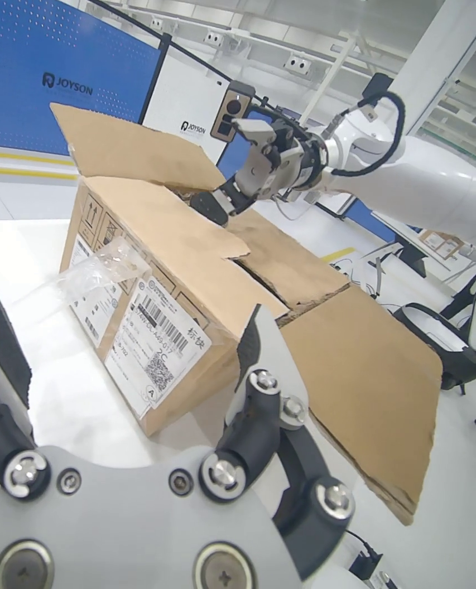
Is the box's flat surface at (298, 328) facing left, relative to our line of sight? no
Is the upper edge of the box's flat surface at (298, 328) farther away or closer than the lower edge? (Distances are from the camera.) farther away
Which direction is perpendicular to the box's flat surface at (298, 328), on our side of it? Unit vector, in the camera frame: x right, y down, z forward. [0.55, -0.70, -0.47]
